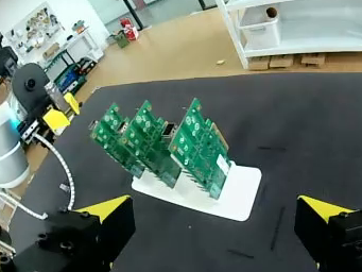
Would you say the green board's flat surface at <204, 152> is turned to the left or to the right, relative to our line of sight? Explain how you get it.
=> Normal (right, down, forward): x=0.76, y=0.07, z=-0.65
Result: To the right.
